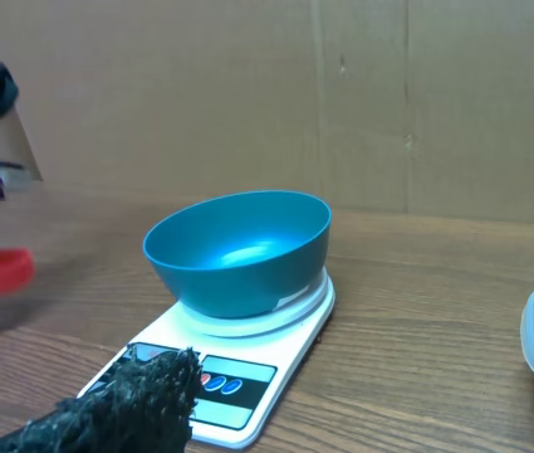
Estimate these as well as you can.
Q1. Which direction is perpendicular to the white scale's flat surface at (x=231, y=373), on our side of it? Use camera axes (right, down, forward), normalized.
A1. (-0.19, -0.86, -0.48)

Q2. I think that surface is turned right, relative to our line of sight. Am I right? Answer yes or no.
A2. no

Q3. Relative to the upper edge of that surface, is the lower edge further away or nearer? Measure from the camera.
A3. nearer

